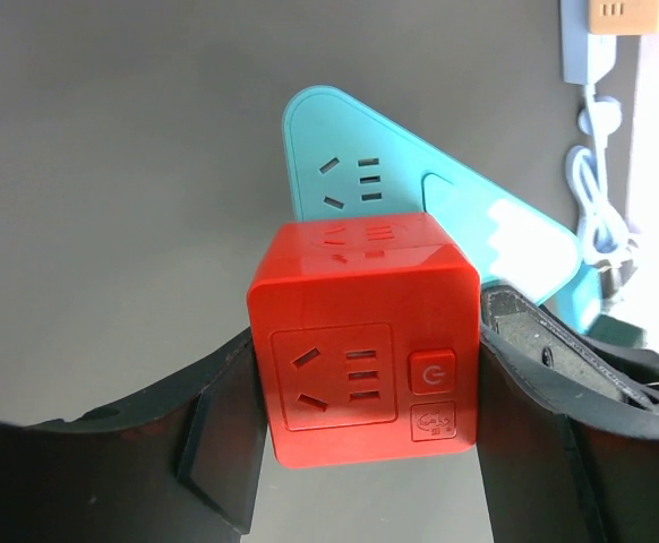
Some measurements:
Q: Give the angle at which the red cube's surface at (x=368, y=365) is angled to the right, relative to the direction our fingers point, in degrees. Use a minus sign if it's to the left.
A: 6
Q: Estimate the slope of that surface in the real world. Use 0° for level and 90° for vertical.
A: 35 degrees
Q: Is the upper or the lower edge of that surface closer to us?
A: Upper
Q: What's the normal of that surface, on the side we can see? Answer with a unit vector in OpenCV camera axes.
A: x=-0.02, y=0.33, z=-0.94
